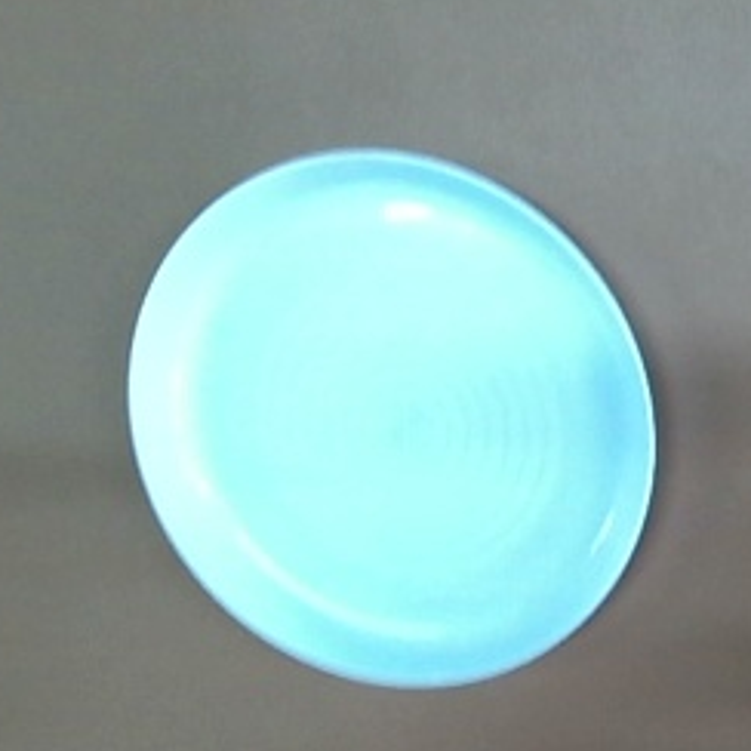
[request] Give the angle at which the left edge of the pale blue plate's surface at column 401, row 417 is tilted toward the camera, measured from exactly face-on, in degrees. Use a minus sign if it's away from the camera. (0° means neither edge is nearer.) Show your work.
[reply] Normal (right, down, forward): [-0.33, 0.14, -0.93]
Result: -19
